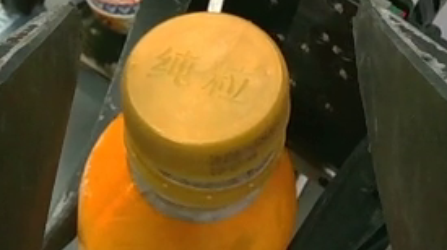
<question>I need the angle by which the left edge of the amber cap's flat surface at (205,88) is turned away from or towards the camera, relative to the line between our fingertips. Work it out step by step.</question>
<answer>Normal (right, down, forward): (0.00, -0.53, -0.85)
Line between the fingertips: (1.00, 0.01, 0.00)
Result: 0 deg</answer>
